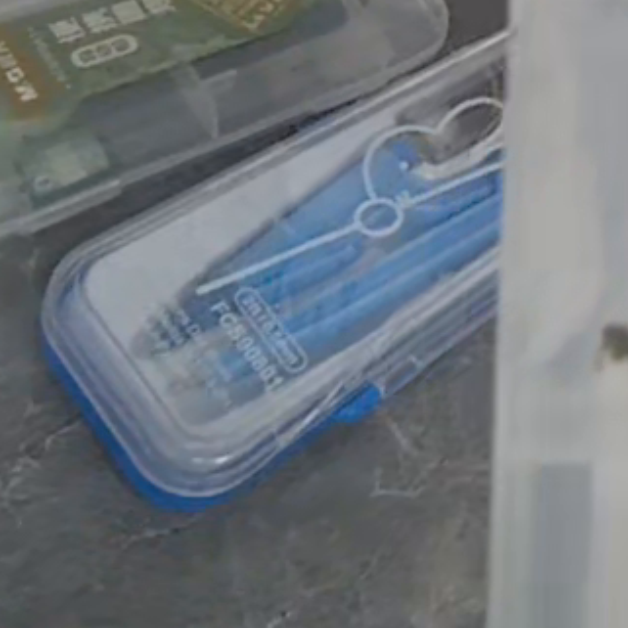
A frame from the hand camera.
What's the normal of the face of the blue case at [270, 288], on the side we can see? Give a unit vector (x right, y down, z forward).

(0.26, -0.51, -0.82)

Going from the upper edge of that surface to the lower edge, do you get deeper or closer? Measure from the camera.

closer

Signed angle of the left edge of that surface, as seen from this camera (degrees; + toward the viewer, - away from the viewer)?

17

